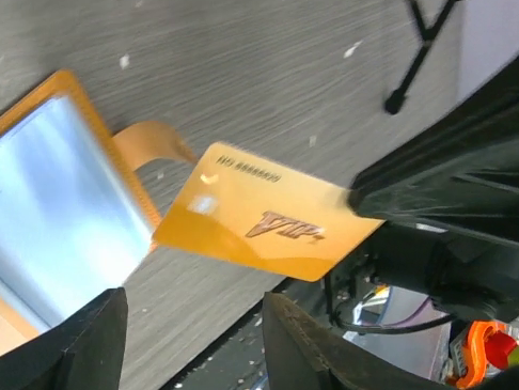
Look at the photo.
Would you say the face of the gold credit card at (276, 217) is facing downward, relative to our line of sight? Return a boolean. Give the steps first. Normal (right, down, forward): [0.23, 0.66, -0.71]
Result: true
